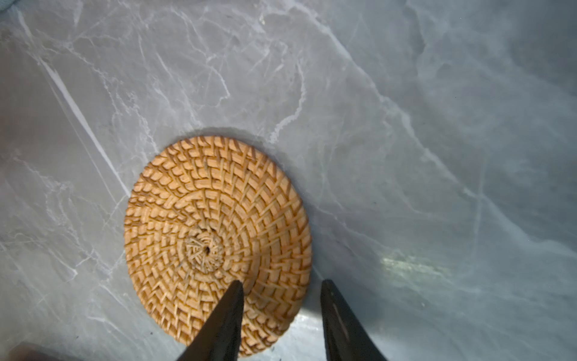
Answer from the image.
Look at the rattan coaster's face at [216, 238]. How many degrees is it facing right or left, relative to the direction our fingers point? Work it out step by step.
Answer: Normal (right, down, forward): x=-0.17, y=0.05, z=-0.98
Fingers: x=-0.02, y=-0.46, z=0.89
Result: 12 deg left
